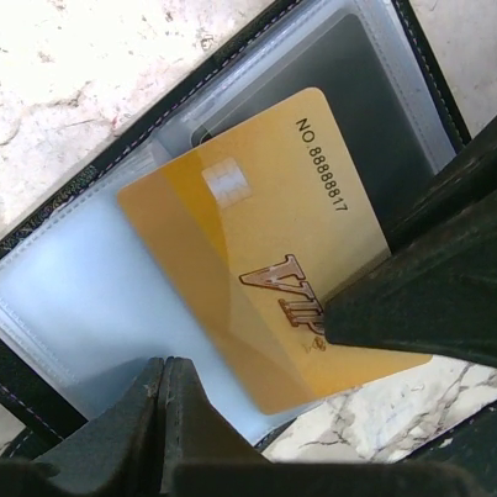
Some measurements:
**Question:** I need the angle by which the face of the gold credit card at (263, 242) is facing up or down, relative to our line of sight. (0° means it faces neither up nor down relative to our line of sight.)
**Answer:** 23 degrees down

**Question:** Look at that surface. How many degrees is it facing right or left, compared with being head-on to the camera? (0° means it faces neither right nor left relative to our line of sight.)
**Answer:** 3 degrees left

